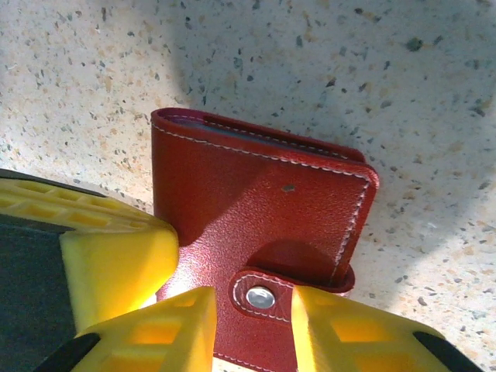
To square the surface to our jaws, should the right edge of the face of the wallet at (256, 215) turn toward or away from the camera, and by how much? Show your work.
Normal (right, down, forward): x=-0.26, y=0.39, z=-0.88
Line between the fingertips: x=1.00, y=-0.01, z=-0.01
Result: turn it away from the camera by 15°
